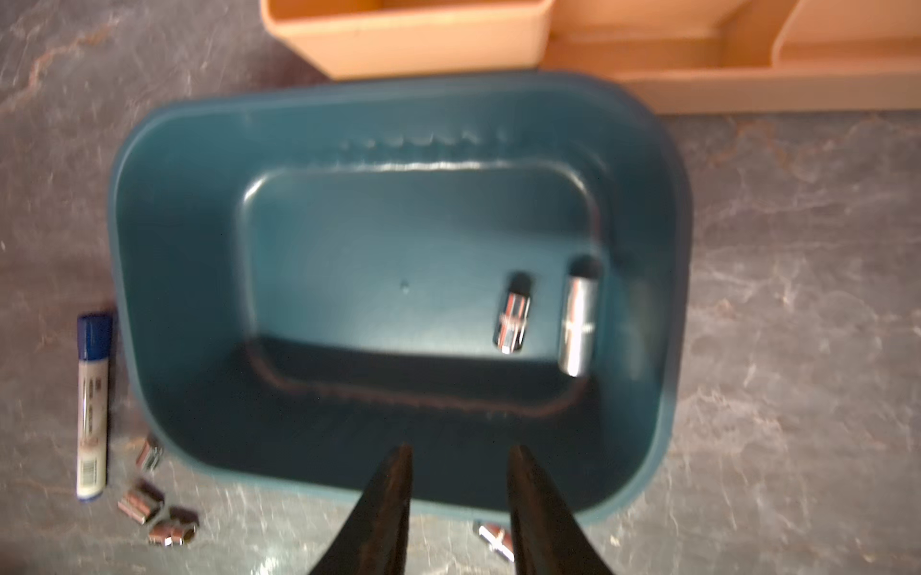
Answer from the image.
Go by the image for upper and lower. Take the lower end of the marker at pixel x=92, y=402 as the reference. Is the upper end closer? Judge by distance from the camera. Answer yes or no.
Yes.

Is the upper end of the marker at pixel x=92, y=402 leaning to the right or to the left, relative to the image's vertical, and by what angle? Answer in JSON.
{"direction": "right", "degrees": 1}

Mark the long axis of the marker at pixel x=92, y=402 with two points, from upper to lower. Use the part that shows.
x=93, y=313 and x=90, y=498

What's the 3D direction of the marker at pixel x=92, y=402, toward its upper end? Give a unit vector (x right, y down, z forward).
[0.21, -0.96, -0.18]

